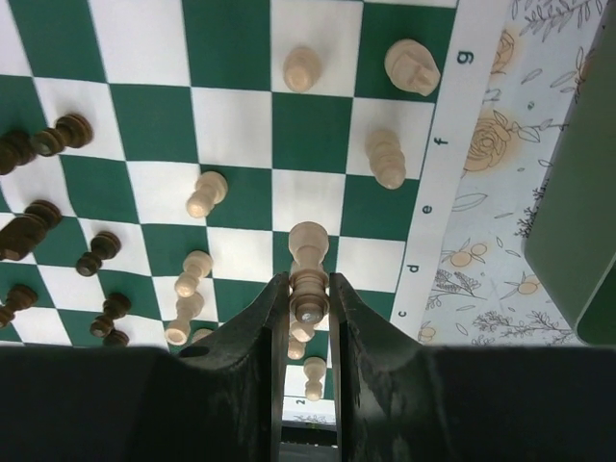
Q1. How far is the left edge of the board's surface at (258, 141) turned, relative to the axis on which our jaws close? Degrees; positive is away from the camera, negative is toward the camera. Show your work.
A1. Normal (right, down, forward): x=-0.06, y=0.52, z=-0.85
Line between the fingertips: x=1.00, y=-0.01, z=-0.01
Result: 3

